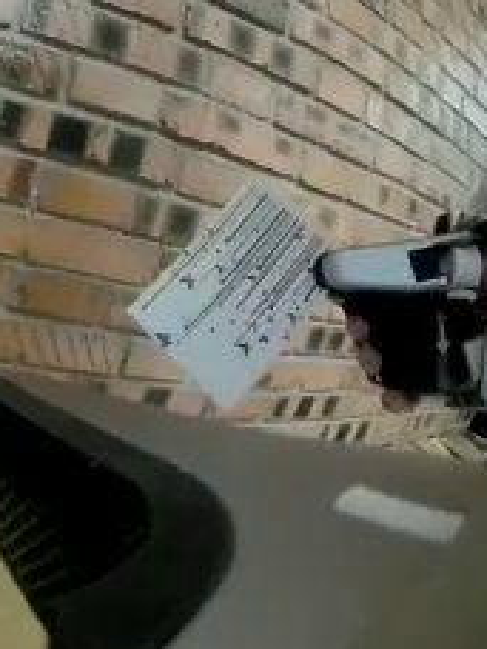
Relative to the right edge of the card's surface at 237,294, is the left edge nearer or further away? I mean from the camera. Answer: nearer
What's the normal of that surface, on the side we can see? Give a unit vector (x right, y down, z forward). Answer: (0.31, -0.06, -0.95)
